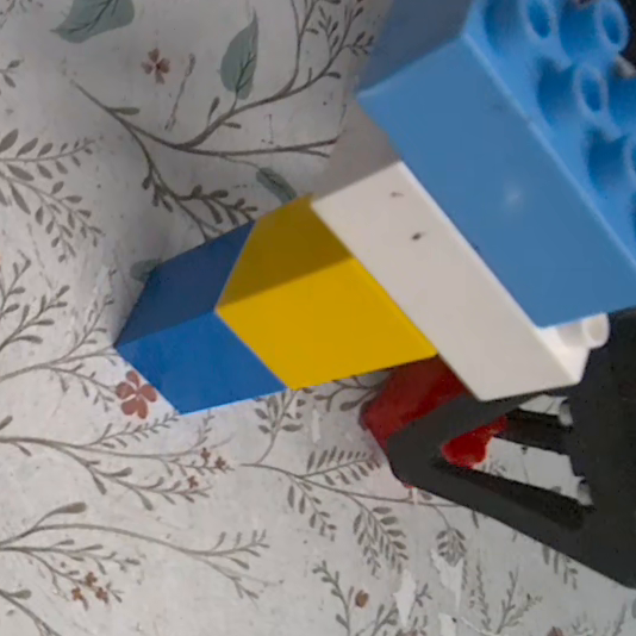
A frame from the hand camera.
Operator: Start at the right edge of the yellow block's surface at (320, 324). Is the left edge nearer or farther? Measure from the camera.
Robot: farther
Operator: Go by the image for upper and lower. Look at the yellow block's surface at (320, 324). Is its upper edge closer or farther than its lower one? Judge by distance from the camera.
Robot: closer
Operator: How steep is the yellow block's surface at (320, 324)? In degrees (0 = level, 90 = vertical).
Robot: 90°
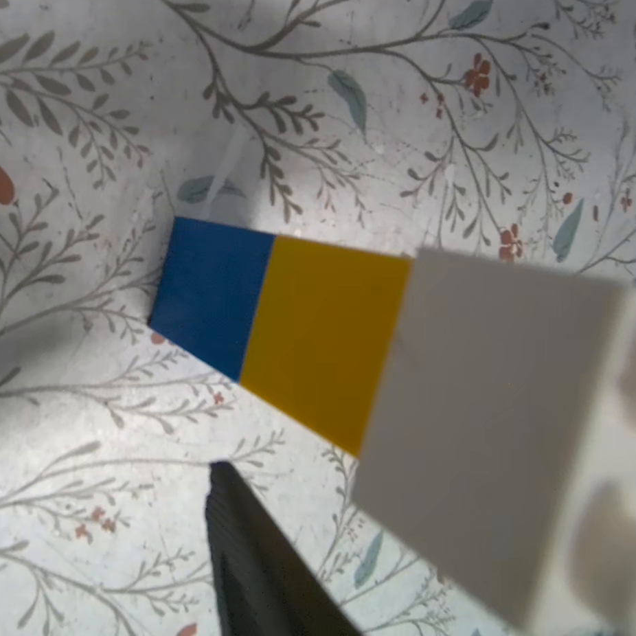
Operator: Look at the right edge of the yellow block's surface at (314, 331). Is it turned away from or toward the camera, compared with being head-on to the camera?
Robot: toward
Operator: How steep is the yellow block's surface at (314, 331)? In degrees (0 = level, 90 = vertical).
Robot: 89°
